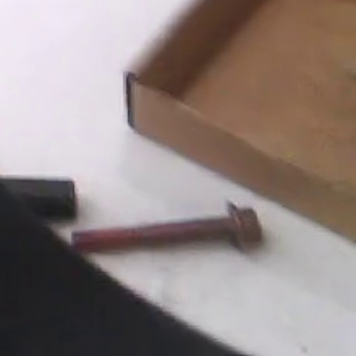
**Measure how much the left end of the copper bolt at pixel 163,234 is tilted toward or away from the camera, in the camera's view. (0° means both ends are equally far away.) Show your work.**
Ends: left 72,244; right 260,224
Axis, right to left (right, down, forward): [-0.98, 0.18, -0.11]
Result: 4° toward

